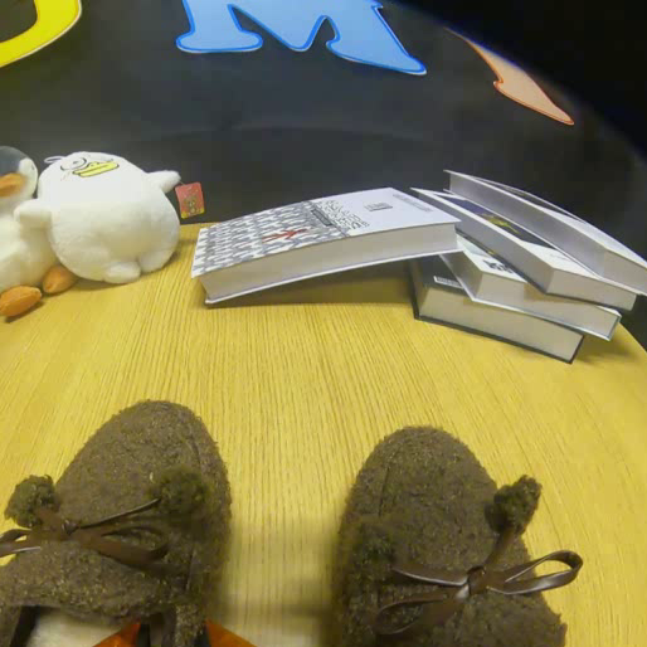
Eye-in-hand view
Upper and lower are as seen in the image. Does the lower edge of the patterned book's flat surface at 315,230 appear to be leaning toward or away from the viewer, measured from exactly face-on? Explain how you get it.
Normal (right, down, forward): (-0.21, -0.81, -0.54)
Result: toward the viewer
